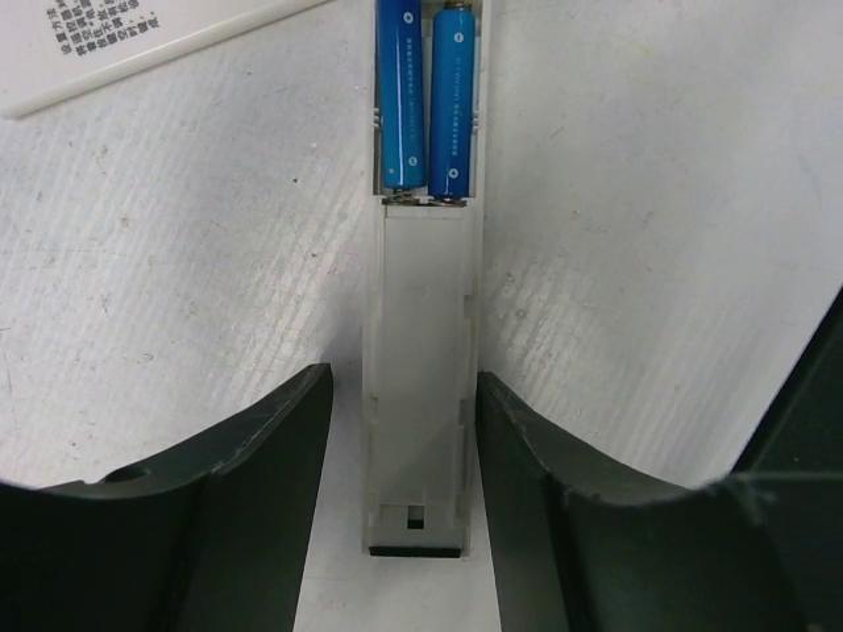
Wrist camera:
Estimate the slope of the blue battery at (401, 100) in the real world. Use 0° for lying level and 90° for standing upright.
0 degrees
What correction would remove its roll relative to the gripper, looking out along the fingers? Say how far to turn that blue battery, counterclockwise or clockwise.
Turn it 3 degrees clockwise
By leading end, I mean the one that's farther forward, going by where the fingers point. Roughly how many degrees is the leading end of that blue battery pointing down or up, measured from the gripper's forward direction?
47 degrees up
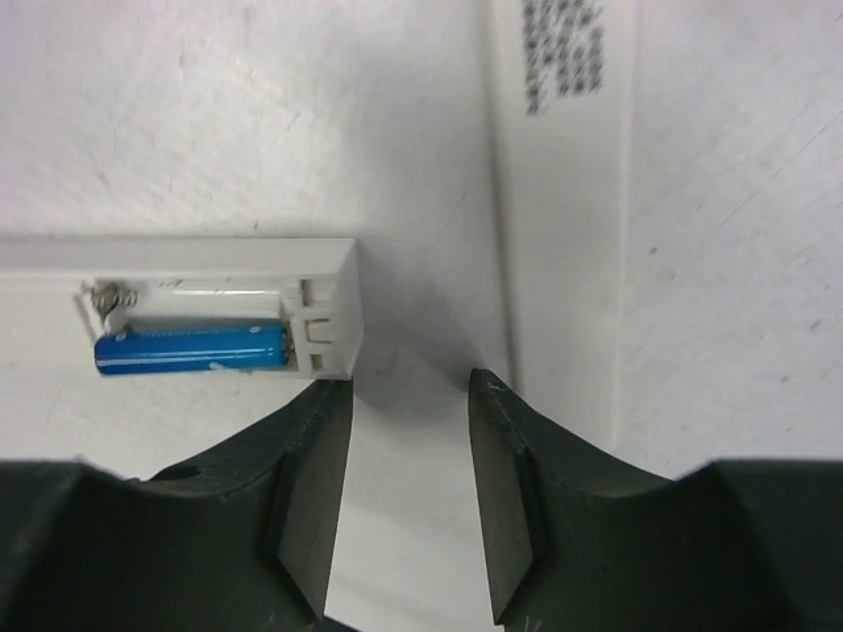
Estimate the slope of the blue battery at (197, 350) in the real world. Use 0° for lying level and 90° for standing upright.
7 degrees
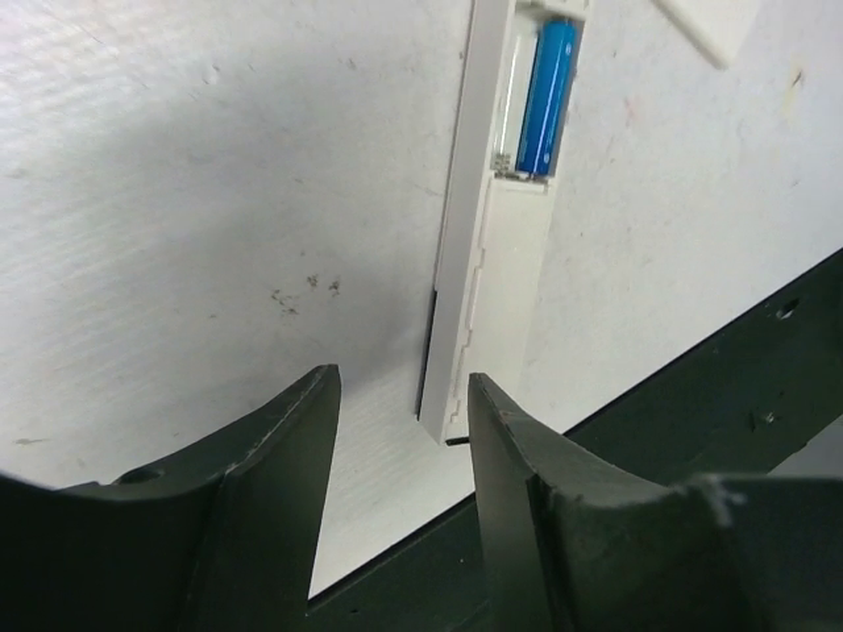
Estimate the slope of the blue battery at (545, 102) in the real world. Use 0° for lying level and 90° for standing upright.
2 degrees
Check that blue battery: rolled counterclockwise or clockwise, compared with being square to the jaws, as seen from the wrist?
Clockwise
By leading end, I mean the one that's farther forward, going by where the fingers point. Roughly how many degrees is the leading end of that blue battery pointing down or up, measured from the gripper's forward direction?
58 degrees up
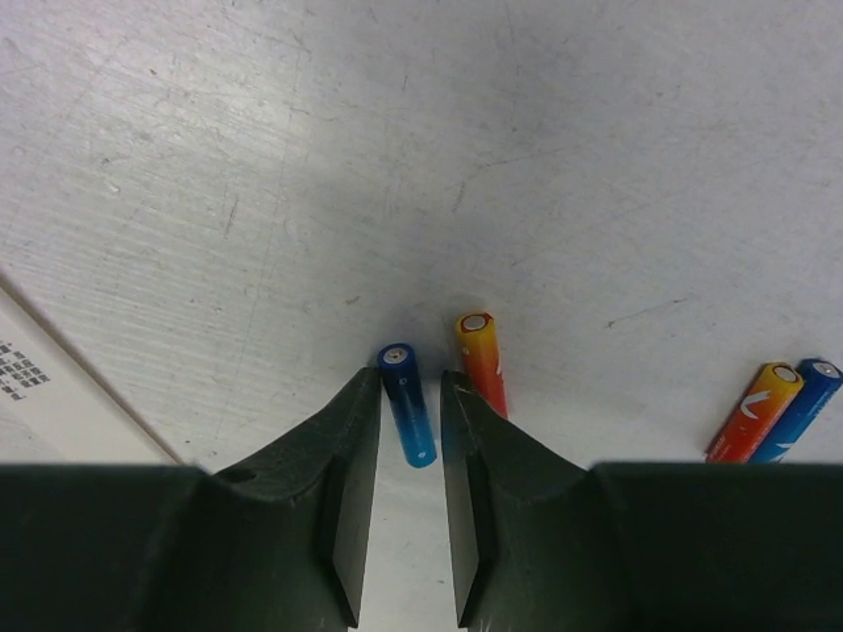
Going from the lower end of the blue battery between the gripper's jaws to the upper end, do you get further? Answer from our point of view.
No
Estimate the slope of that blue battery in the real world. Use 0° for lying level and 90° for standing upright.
3 degrees
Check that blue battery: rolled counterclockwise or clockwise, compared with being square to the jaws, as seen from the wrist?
Counterclockwise
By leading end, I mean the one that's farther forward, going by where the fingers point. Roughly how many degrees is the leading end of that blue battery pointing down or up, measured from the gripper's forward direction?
74 degrees up
